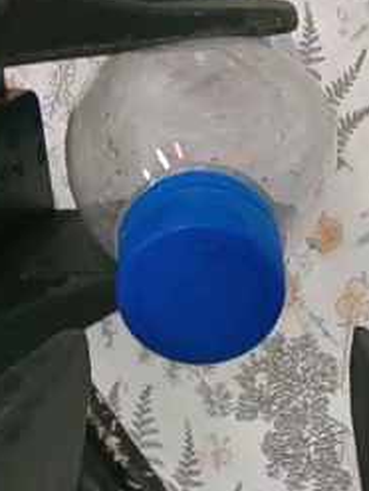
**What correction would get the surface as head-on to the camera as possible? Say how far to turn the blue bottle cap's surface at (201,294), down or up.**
turn it 30 degrees up

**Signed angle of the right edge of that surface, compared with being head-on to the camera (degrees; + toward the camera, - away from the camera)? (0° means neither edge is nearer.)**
1

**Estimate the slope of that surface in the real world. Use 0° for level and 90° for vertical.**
40 degrees

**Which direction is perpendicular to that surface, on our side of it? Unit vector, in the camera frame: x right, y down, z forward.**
[-0.03, 0.44, -0.90]

